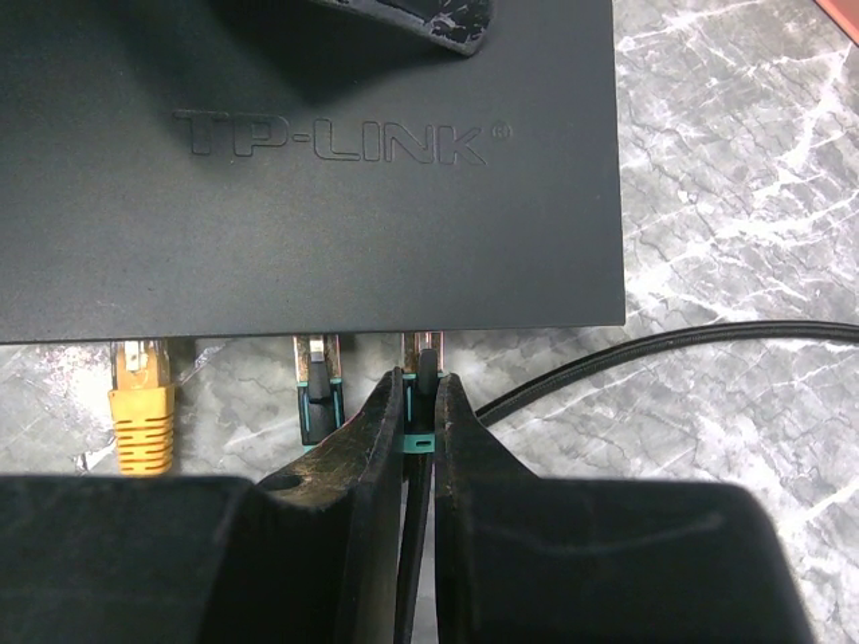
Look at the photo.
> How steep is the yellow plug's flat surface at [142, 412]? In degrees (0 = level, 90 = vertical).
8 degrees.
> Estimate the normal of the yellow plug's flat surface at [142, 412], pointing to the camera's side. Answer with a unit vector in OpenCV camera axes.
(0.34, 0.00, -0.94)
